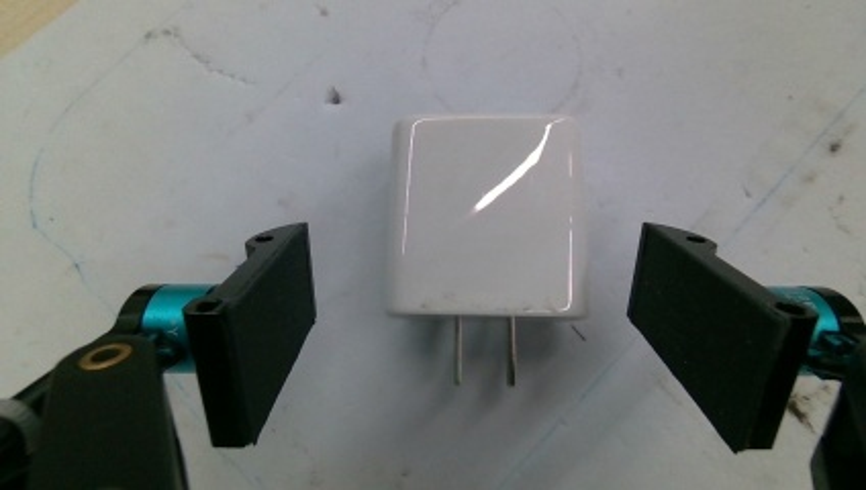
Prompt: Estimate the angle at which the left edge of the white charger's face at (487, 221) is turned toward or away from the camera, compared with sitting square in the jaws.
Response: 4 degrees away from the camera.

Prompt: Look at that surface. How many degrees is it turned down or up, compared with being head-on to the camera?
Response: 17 degrees up.

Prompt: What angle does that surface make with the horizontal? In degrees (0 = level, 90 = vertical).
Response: 2 degrees.

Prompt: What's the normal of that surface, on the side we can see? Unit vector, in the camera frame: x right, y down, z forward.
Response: x=-0.07, y=-0.24, z=-0.97

